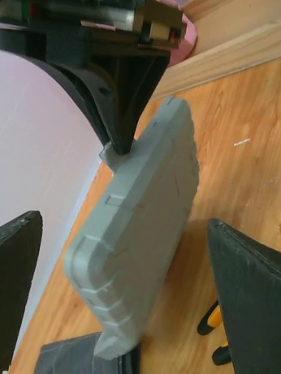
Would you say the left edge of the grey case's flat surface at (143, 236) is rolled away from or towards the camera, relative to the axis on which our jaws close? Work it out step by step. Normal (right, down, forward): [0.87, 0.11, -0.47]
Line between the fingertips: [1.00, 0.02, 0.04]
Result: towards the camera
